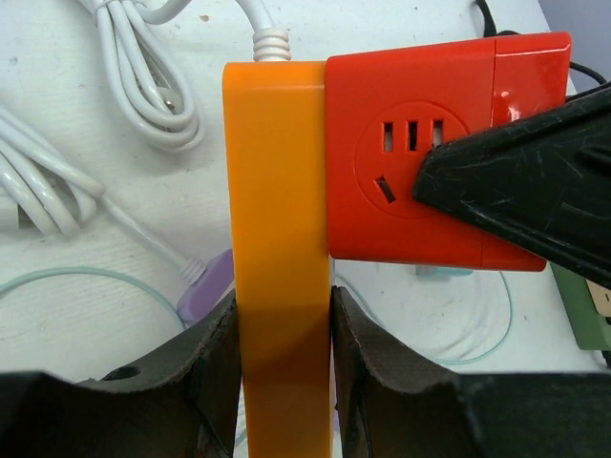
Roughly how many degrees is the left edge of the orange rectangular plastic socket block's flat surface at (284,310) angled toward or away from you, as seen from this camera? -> Away by 3 degrees.
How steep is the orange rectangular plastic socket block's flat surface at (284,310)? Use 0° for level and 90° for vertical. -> 37 degrees.
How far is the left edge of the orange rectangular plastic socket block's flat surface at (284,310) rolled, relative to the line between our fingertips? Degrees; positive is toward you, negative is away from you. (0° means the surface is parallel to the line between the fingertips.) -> 0
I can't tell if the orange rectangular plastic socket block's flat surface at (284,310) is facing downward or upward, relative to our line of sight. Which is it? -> Down.
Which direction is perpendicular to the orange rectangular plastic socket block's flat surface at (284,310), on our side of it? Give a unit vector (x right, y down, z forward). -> [0.00, 0.21, -0.98]
